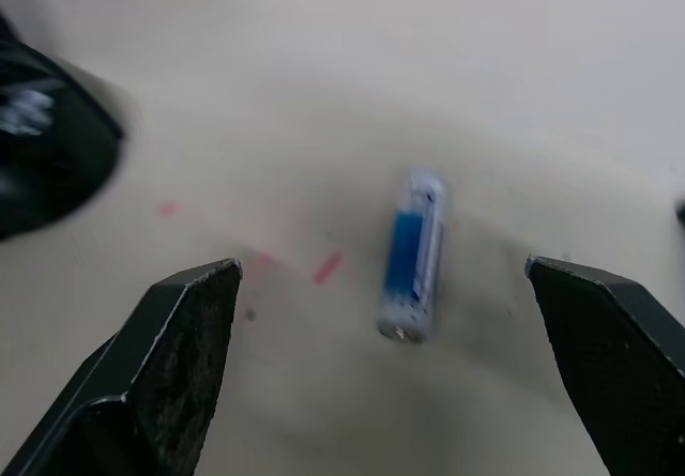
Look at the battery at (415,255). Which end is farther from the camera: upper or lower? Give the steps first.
Ends: upper (427,170); lower (402,341)
Axis, lower to upper (right, down, forward): [0.22, -0.81, 0.55]
Result: The upper end

